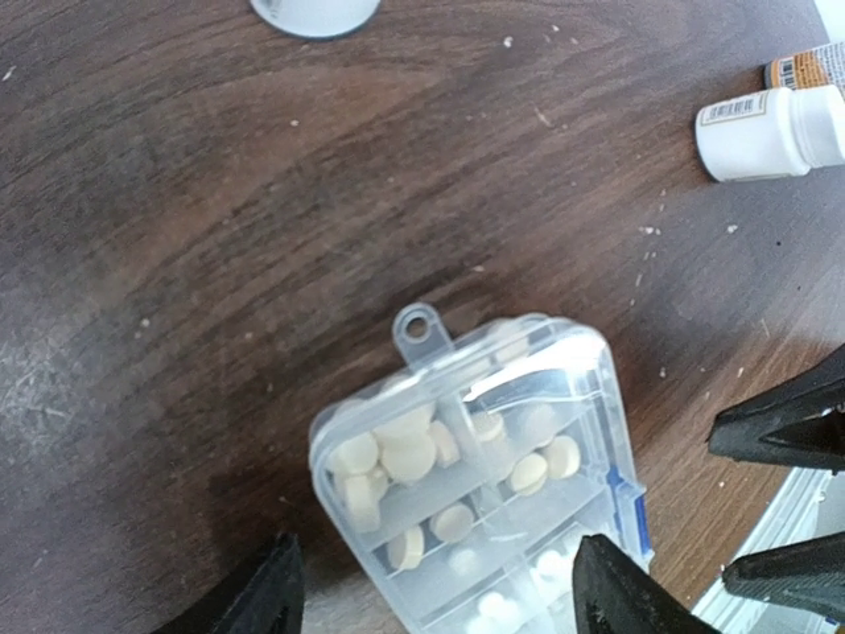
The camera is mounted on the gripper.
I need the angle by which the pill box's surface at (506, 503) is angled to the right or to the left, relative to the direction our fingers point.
24° right
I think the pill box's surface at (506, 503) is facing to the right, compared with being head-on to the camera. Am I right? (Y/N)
Y
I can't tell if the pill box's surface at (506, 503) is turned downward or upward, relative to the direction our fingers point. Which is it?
up
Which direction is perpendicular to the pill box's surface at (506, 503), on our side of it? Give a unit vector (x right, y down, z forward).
[0.36, 0.05, -0.93]
